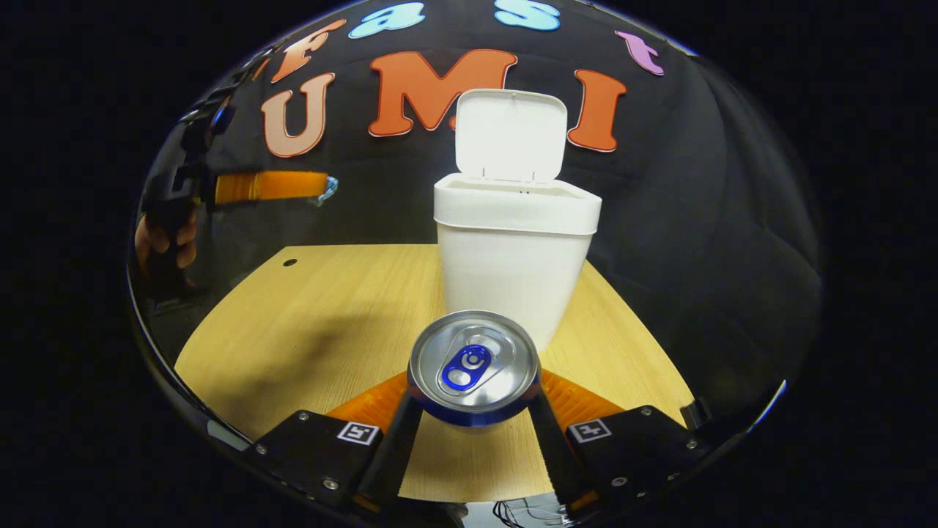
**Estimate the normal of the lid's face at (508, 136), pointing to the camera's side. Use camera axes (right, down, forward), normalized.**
x=-0.08, y=0.56, z=-0.82

